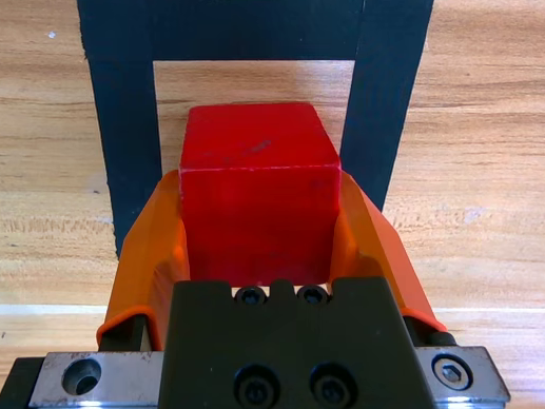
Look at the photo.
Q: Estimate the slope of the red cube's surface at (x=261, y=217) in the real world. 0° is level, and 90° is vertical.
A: 2 deg
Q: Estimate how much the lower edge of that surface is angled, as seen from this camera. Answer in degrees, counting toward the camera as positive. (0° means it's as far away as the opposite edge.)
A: -36
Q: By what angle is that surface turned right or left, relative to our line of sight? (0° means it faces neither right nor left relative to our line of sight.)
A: 4 deg right
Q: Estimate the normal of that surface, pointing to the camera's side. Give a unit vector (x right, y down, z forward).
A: x=0.08, y=0.56, z=-0.83
